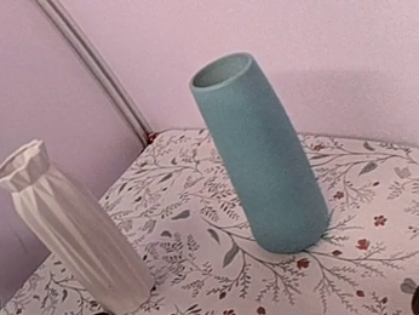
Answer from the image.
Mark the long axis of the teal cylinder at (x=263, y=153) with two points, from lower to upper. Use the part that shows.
(x=301, y=250) and (x=216, y=60)
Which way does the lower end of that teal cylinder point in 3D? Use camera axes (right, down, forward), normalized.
x=0.43, y=0.79, z=0.44
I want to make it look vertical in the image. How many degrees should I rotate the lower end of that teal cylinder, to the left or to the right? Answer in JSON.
{"turn": "left", "degrees": 24}
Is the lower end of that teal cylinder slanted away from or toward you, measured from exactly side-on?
Away.
